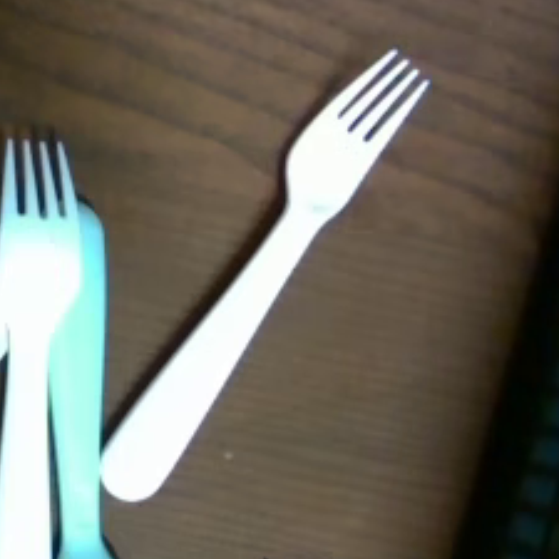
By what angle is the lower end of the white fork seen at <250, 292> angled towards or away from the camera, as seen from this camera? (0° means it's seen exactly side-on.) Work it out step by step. Ends: lower <116, 496>; upper <405, 55>
Axis, upper to lower (right, down, forward): [-0.47, 0.81, -0.35]
Result: towards by 21°
